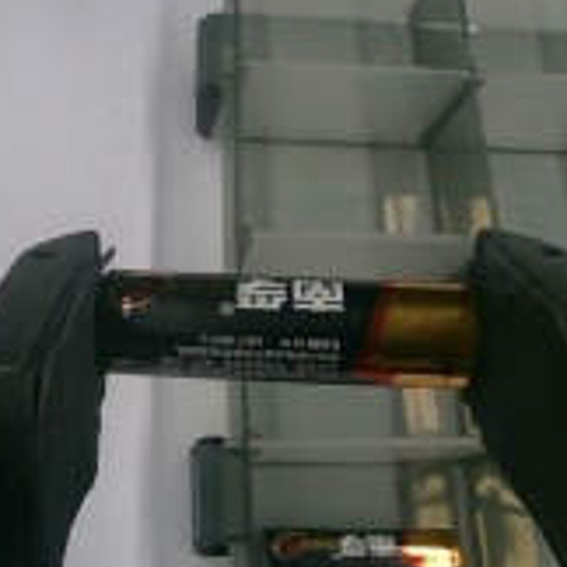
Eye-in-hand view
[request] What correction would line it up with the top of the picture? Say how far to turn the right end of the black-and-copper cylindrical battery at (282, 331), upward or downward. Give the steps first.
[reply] Ends: right (474, 338); left (97, 324)
Result: turn it upward by 2°
